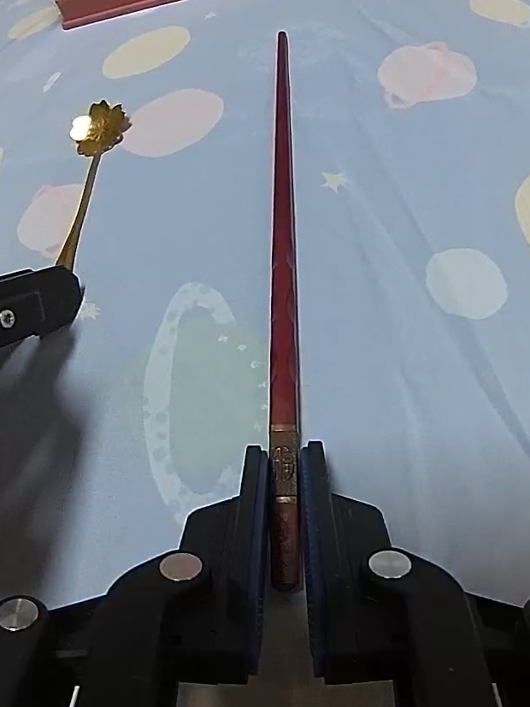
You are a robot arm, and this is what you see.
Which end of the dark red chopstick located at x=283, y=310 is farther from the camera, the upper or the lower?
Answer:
Upper.
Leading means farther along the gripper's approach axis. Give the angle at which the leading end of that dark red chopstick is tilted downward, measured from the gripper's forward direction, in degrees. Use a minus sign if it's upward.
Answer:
-43
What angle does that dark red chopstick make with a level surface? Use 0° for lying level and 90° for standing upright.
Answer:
2 degrees.
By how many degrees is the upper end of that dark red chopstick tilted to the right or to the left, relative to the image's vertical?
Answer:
0 degrees.
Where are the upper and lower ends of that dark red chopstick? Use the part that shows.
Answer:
x=282, y=32 and x=285, y=590
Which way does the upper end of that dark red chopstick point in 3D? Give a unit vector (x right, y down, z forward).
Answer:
[0.01, -0.87, 0.50]
